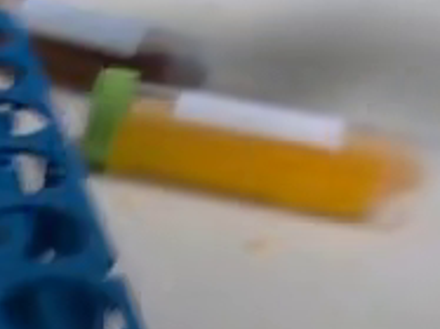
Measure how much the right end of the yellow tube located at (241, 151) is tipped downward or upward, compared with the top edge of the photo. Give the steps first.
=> Ends: right (414, 187); left (84, 118)
Result: 12 deg down.
